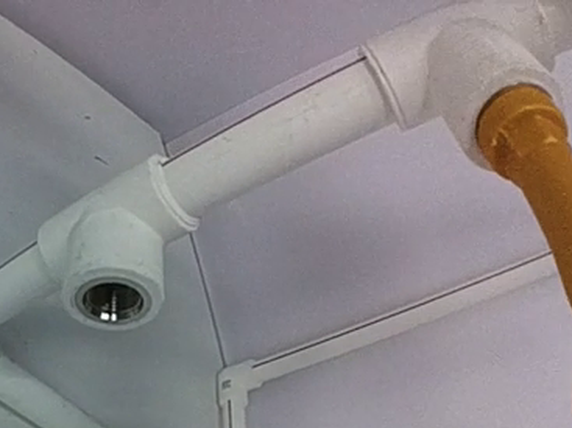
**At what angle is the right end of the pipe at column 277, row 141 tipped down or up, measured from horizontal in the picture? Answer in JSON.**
{"direction": "up", "degrees": 27}

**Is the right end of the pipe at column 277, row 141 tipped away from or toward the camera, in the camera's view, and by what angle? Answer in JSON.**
{"direction": "toward", "degrees": 9}

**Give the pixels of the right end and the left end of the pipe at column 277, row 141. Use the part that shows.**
column 382, row 89 and column 173, row 196

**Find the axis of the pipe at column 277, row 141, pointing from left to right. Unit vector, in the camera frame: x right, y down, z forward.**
[0.89, -0.42, -0.20]

